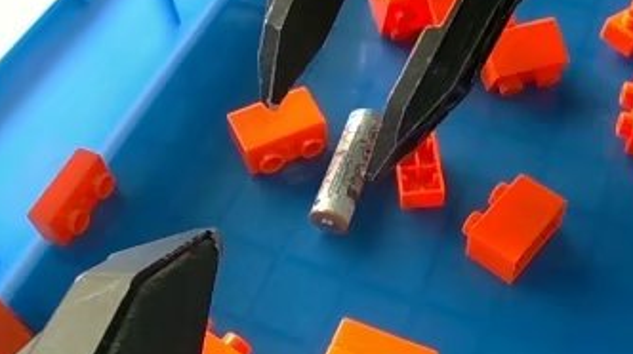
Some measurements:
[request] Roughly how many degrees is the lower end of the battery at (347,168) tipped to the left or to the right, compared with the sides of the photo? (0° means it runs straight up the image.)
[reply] 20° left
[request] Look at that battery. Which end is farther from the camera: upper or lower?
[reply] Upper
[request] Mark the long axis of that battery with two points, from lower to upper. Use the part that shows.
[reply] (326,228) and (369,108)
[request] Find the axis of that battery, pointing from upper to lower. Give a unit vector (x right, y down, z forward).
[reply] [-0.30, 0.79, -0.54]
